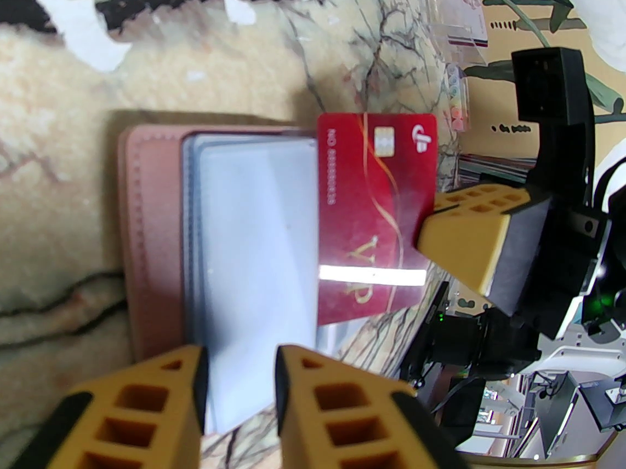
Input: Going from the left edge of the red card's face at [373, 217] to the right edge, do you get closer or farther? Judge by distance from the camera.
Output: farther
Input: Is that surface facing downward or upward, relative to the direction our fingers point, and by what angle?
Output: up by 19 degrees
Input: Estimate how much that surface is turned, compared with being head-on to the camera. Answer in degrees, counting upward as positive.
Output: -15
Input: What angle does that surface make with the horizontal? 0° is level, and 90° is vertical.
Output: 40 degrees
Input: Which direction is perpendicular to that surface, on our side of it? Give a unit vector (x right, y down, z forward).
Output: (0.33, 0.28, -0.90)
